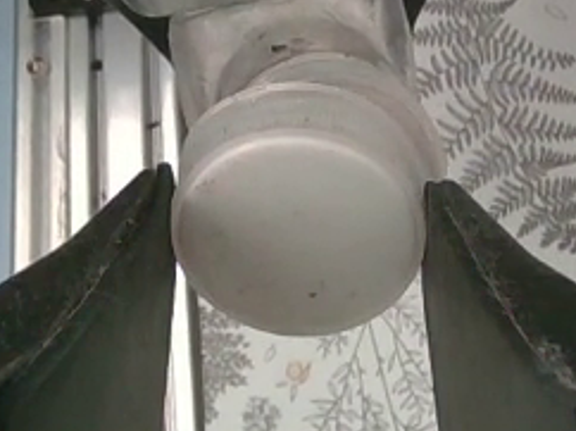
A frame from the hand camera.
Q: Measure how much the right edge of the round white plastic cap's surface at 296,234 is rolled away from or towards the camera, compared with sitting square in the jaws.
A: 0°.
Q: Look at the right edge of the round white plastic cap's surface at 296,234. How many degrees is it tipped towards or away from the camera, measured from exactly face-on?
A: Towards the camera by 2°.
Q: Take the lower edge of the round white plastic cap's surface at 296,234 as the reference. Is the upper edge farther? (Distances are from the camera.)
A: Nope.
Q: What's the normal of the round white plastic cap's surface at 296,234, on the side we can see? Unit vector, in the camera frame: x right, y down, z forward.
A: (-0.03, 0.56, -0.83)
